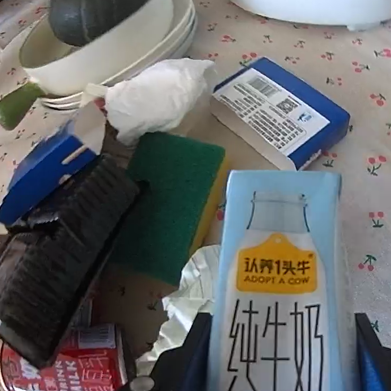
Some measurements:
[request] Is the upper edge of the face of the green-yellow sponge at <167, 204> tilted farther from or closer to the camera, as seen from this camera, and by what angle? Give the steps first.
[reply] Normal (right, down, forward): (-0.24, -0.25, -0.94)
Result: 13 degrees farther
